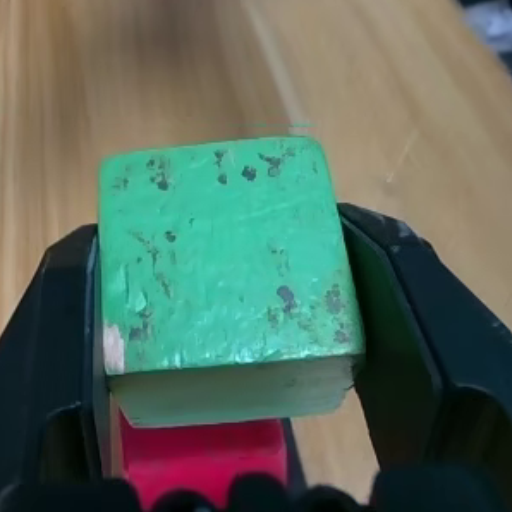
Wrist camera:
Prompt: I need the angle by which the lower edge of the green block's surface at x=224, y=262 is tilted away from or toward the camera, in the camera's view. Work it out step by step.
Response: Normal (right, down, forward): x=0.05, y=-0.44, z=-0.90
Result: Toward the camera by 26 degrees

